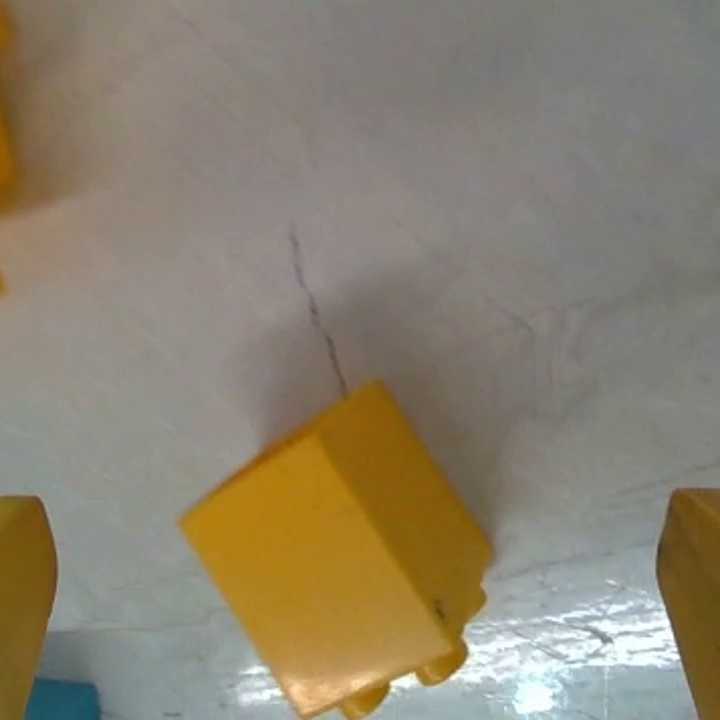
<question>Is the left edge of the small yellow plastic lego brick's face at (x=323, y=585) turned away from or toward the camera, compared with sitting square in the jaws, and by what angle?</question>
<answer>away by 19 degrees</answer>
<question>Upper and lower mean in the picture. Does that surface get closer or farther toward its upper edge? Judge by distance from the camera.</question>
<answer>closer</answer>
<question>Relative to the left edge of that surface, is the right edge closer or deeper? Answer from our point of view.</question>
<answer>closer</answer>
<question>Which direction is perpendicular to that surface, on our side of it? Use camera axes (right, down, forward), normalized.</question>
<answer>x=-0.31, y=0.27, z=-0.91</answer>
